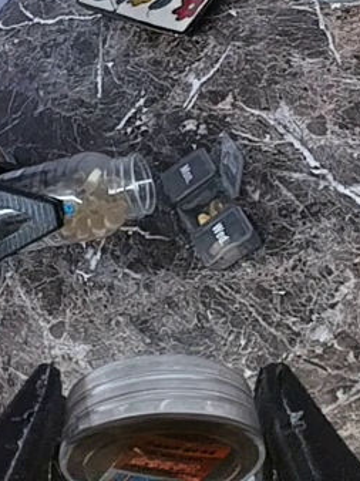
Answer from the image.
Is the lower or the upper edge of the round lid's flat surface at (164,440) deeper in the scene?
Lower.
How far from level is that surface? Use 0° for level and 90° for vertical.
57°.
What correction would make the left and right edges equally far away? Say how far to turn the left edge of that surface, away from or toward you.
Turn it 3° away from me.
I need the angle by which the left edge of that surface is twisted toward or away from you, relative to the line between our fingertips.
2° toward.
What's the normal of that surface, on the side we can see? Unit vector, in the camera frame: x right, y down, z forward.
[0.06, 0.46, -0.88]
